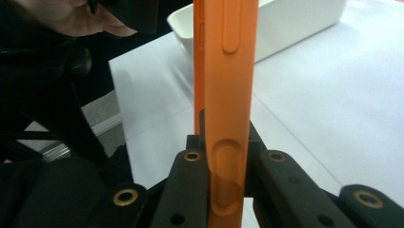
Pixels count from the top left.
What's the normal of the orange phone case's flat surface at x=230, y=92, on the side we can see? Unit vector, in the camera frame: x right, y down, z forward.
(-0.06, 0.31, -0.95)

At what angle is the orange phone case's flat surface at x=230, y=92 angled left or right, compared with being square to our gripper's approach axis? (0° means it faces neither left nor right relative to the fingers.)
left by 4 deg

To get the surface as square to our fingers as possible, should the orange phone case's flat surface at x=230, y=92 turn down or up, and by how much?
0 deg

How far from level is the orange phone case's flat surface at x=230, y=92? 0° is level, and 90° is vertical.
58 deg

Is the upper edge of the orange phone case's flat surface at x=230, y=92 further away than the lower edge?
nope

